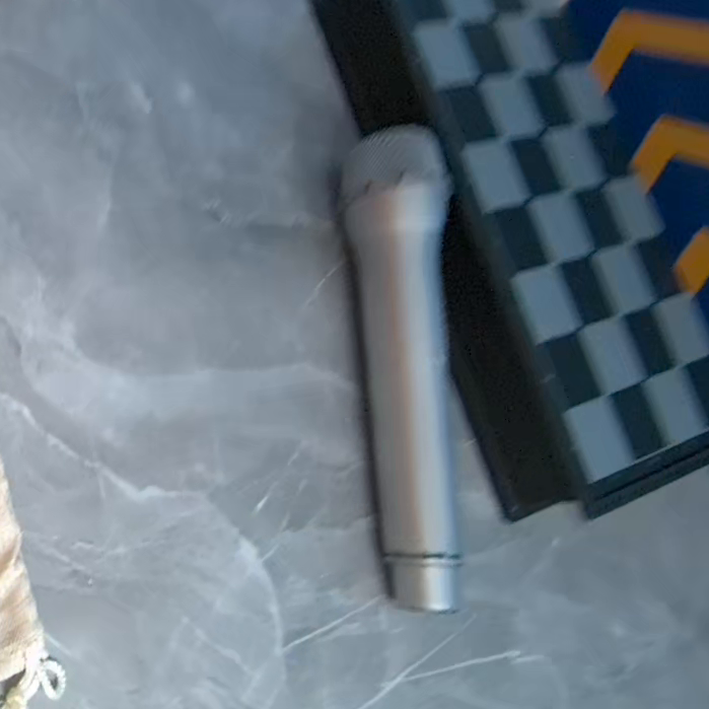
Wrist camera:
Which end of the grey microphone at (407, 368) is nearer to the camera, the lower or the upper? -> the lower end
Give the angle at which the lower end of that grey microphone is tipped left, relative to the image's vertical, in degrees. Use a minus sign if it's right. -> -5
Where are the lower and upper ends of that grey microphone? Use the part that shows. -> (427, 611) and (388, 128)
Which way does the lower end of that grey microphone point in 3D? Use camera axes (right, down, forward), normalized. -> [0.07, 0.98, -0.18]
